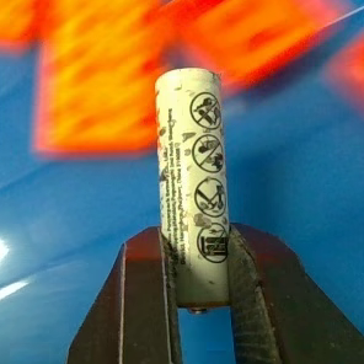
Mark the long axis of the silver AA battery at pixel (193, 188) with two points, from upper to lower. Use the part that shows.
(185, 68) and (201, 308)
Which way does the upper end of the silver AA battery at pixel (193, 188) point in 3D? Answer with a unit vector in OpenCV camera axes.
(-0.06, -0.97, 0.24)
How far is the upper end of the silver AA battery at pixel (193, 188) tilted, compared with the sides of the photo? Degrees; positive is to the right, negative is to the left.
-4
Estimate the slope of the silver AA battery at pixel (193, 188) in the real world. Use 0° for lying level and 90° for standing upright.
2 degrees
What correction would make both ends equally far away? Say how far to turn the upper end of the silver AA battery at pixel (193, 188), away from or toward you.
turn it 14 degrees toward me
